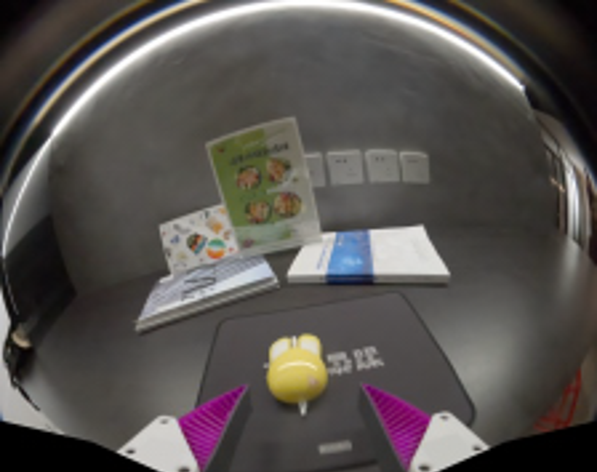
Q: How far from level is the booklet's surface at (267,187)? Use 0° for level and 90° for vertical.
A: 90°.
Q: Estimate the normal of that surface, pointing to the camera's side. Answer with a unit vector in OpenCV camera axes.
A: (-0.01, 0.30, -0.95)
